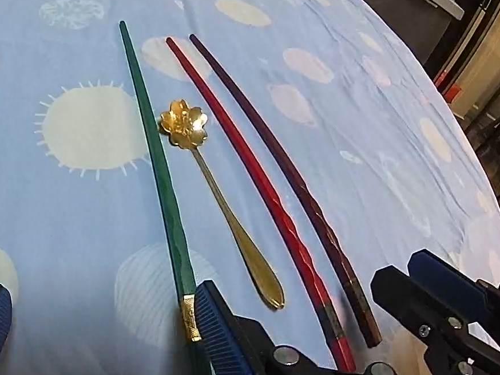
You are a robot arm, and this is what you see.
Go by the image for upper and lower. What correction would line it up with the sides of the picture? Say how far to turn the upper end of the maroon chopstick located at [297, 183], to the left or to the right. Turn it to the right by 31°.
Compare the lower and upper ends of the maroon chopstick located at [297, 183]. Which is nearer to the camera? The lower end.
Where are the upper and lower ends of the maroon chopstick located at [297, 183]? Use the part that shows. [190, 35] and [376, 345]
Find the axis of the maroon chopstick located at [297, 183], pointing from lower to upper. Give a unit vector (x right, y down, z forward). x=-0.48, y=-0.82, z=0.31
